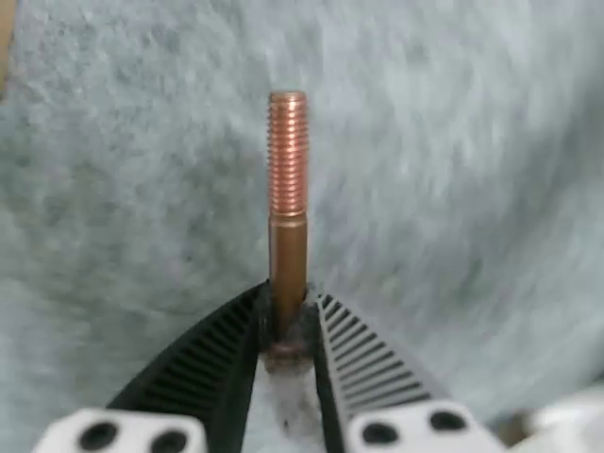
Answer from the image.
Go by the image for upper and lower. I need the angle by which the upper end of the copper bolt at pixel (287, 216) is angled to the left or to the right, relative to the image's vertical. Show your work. Ends: upper (287, 91); lower (288, 340)
Result: 0 deg
